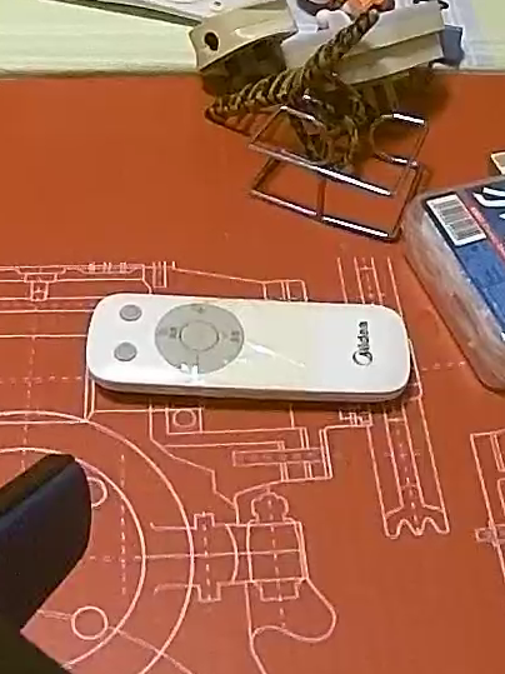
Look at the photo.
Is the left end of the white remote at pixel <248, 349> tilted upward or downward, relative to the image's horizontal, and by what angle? 2° upward
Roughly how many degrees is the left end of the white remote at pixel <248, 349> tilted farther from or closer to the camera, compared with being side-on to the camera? 1° closer to the camera
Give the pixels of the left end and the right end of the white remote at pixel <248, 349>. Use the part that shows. <86, 343> and <411, 354>
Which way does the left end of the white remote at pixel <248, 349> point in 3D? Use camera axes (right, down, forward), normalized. [-1.00, -0.03, -0.03]
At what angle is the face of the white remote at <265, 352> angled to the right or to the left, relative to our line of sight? 3° to the right
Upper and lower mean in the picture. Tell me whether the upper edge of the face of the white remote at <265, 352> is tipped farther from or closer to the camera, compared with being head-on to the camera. farther from the camera
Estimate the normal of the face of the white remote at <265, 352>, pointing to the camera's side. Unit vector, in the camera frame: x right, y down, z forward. [0.04, -0.58, -0.81]
